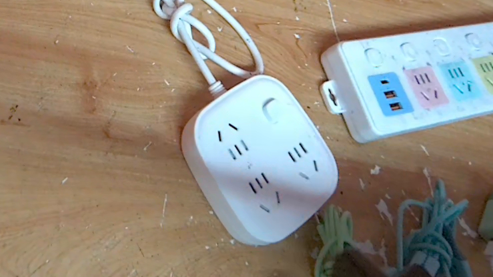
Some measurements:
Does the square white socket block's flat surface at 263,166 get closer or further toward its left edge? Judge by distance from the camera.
Closer.
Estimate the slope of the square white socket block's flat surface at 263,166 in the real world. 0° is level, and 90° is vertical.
0 degrees.
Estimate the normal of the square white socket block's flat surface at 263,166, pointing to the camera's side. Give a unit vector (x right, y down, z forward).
[0.48, -0.25, -0.84]
